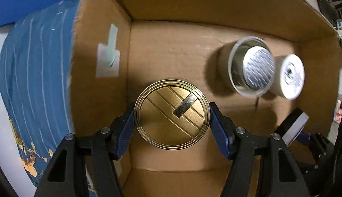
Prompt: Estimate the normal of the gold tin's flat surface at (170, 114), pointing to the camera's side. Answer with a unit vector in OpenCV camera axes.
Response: (0.02, 0.09, -1.00)

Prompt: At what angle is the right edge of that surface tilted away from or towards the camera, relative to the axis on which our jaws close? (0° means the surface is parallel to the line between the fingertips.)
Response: 0°

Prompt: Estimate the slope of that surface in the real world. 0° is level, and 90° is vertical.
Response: 10°

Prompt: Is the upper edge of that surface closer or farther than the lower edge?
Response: Closer

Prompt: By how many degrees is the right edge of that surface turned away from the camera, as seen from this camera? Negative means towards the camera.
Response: 1

